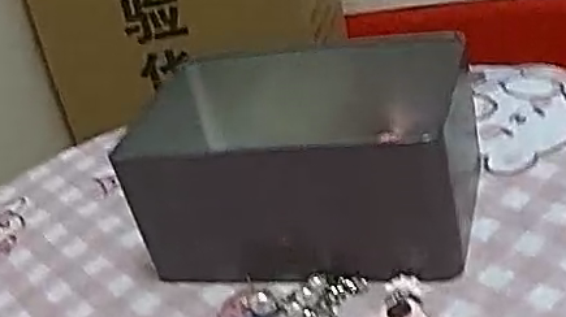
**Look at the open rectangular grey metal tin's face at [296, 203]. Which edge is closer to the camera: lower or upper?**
The upper edge

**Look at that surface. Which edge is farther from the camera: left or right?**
The left edge

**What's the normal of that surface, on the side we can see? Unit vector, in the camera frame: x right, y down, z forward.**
(-0.27, 0.54, -0.79)

